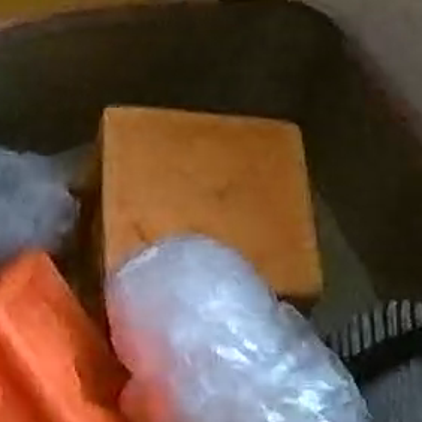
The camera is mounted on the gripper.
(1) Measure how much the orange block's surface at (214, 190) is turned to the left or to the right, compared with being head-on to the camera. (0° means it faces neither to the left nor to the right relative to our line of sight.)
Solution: 18 deg to the right
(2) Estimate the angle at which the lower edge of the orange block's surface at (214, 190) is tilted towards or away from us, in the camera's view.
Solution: 34 deg towards us
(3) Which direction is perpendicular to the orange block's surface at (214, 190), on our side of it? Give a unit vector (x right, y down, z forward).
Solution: x=0.26, y=-0.52, z=-0.81
